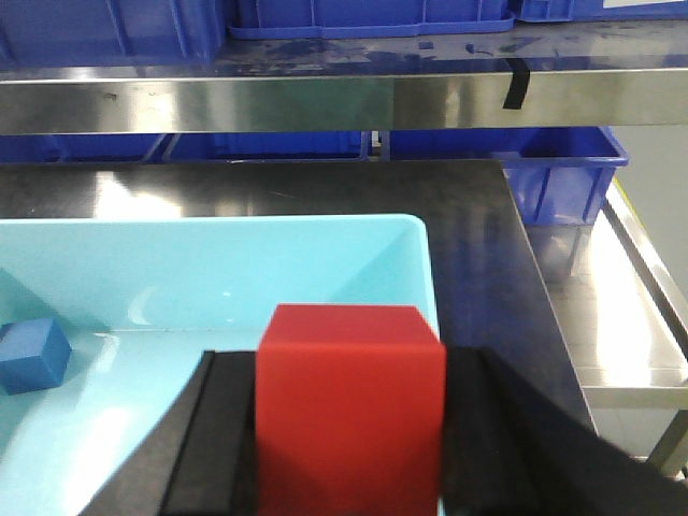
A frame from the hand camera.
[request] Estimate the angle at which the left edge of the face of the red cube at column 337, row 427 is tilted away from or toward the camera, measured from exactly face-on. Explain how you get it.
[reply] Normal (right, down, forward): [0.09, 0.29, -0.95]
Result: 6 degrees toward
